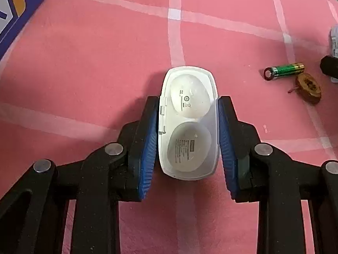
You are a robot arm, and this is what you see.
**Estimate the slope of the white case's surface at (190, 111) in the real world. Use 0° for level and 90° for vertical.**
16 degrees

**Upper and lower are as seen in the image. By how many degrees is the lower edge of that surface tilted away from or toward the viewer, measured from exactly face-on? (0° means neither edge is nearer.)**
Toward by 17 degrees

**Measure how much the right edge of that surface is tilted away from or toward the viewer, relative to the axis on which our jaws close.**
Away by 3 degrees

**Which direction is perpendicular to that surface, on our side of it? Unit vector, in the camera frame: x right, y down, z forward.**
x=0.00, y=-0.23, z=-0.97

